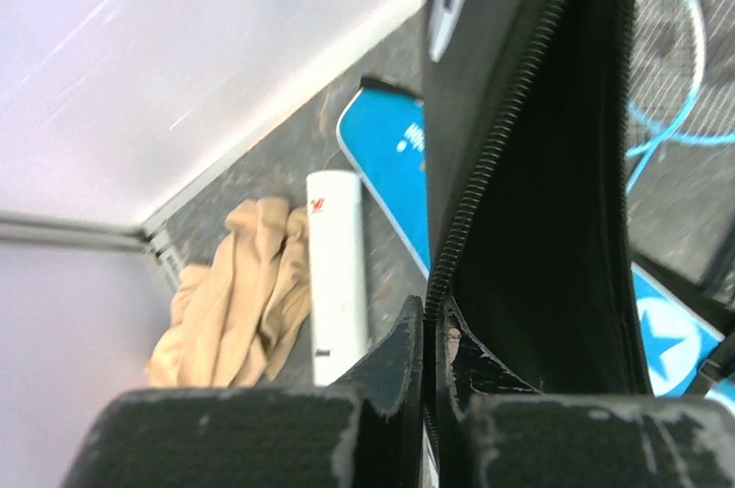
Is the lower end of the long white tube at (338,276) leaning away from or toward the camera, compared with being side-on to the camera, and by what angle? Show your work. Ends: lower (343,384); upper (334,171)
Axis, upper to lower (right, down, forward): [0.04, 1.00, -0.08]
Result: 1° toward the camera
